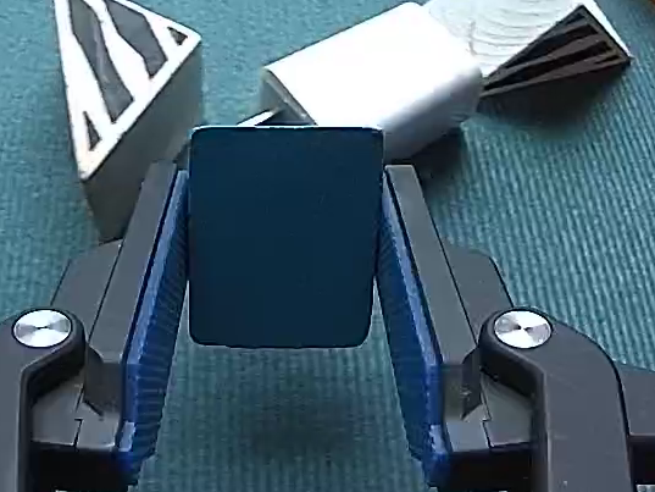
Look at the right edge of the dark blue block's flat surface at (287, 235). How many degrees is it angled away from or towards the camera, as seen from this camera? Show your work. Normal (right, down, forward): x=0.10, y=0.41, z=-0.91
Result: 3° away from the camera
